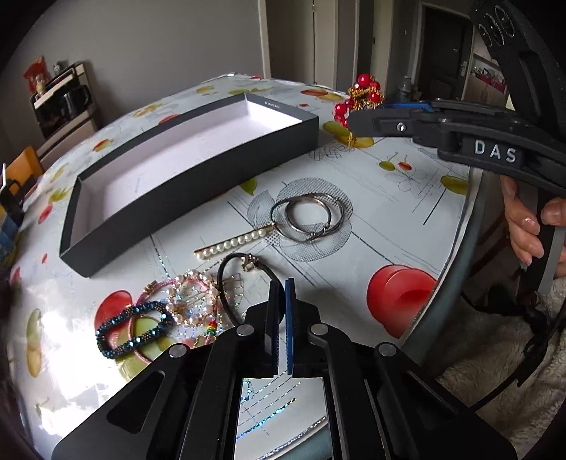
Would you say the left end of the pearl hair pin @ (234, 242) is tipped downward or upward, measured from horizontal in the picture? Down.
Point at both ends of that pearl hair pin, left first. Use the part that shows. (194, 256) and (274, 228)
